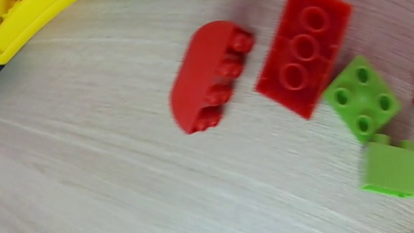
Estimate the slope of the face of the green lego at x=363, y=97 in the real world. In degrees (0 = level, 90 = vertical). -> 1°
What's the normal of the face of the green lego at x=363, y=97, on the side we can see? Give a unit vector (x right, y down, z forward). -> x=-0.39, y=0.09, z=-0.92
